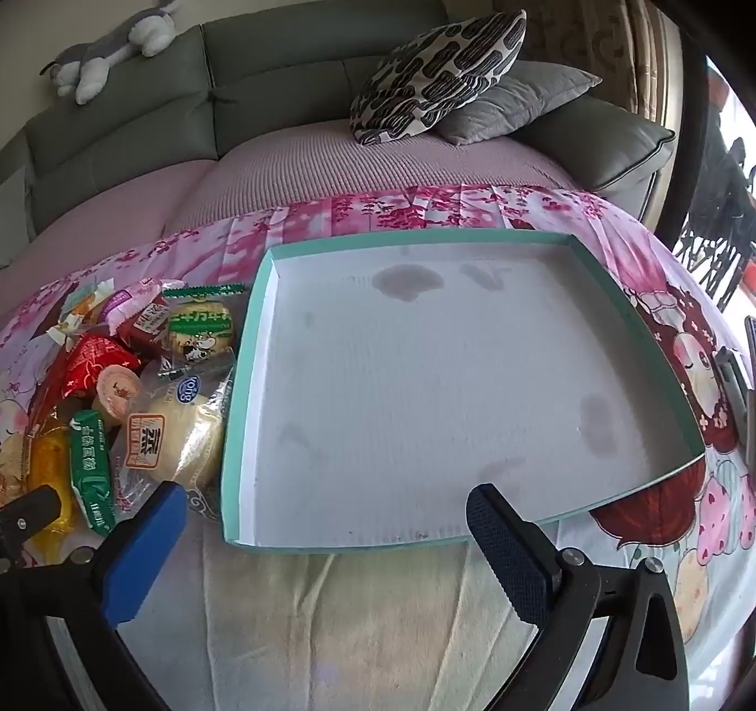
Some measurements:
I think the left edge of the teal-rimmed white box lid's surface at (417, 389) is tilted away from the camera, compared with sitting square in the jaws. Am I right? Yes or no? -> Yes
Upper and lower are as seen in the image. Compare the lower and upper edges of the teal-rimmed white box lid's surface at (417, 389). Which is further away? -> Upper
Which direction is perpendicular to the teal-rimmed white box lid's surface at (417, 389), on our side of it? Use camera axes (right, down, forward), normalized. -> x=-0.03, y=-0.64, z=-0.77
